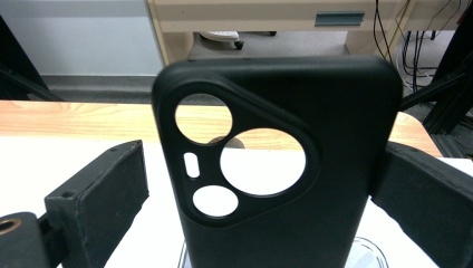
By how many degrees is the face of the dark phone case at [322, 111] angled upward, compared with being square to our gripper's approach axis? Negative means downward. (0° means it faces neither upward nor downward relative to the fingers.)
-12
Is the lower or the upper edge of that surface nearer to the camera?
the upper edge
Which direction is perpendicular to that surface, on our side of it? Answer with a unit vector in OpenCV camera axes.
[-0.02, 0.49, -0.87]
